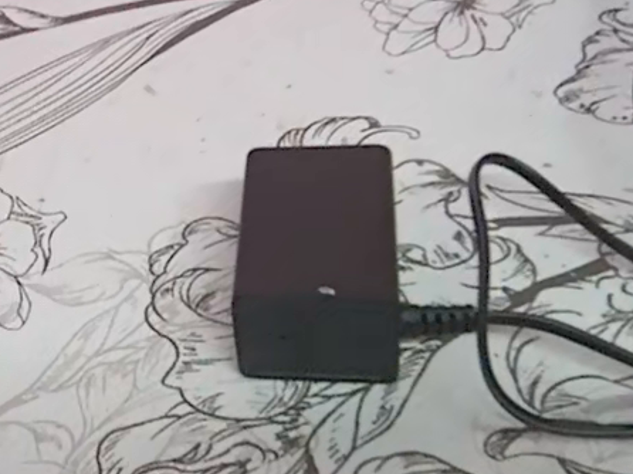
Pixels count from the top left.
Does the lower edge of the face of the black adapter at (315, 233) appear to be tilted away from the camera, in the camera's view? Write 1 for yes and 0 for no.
0

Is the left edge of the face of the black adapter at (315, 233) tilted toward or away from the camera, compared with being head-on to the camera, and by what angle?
3° away

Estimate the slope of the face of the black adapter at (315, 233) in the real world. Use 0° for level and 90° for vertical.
0°

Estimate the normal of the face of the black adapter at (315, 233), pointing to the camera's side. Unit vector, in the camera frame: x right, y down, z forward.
[-0.03, -0.73, -0.68]

